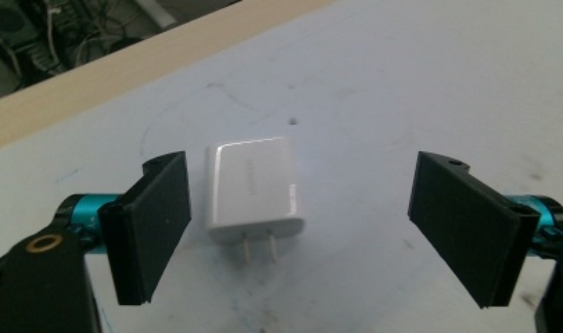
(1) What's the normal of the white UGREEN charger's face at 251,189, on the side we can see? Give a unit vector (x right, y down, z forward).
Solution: [0.04, -0.52, -0.85]
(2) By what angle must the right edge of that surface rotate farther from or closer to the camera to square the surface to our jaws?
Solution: turn it closer to the camera by 1°
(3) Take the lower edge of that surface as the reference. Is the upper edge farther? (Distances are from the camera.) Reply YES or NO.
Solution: YES
